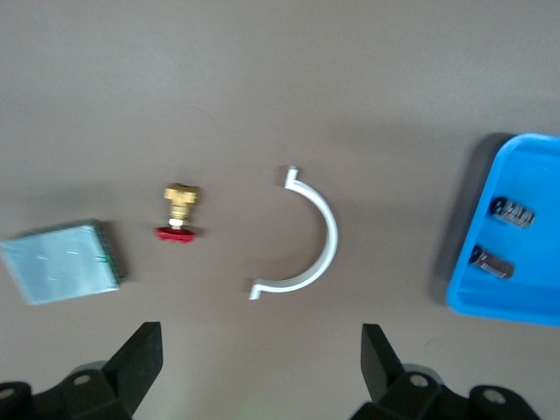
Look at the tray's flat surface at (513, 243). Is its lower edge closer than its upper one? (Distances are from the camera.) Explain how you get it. Normal (right, down, forward): [0.01, 0.31, -0.95]
Result: No
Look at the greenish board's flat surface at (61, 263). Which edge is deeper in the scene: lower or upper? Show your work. Normal (right, down, forward): [0.01, 0.31, -0.95]
Result: The lower edge
